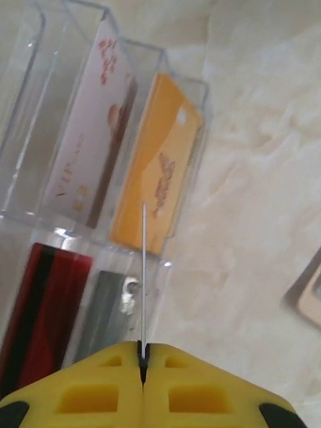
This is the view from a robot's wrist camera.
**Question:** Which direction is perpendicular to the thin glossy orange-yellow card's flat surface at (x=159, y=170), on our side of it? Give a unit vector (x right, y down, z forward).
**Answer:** x=0.84, y=0.15, z=-0.52

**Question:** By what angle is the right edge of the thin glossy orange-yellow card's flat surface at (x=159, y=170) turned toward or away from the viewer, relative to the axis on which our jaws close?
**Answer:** Away from the viewer by 55 degrees.

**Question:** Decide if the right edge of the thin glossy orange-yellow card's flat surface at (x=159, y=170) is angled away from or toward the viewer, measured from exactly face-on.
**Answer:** Away from the viewer.

